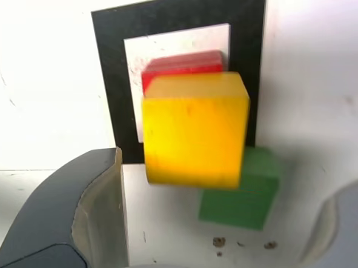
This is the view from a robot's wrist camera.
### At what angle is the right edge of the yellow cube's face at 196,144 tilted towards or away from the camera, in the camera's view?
2° towards

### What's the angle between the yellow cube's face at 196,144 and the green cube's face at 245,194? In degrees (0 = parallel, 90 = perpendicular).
5°

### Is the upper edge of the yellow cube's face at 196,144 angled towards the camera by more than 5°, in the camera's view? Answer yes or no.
yes

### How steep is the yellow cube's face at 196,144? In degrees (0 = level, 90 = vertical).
4°

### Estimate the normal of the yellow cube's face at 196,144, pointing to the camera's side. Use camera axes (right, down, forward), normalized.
(-0.09, 0.33, -0.94)

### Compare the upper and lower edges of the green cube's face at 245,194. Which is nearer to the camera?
upper

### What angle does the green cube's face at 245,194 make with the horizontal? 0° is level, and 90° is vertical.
0°

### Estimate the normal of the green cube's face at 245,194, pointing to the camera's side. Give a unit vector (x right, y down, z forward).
(-0.07, 0.40, -0.91)

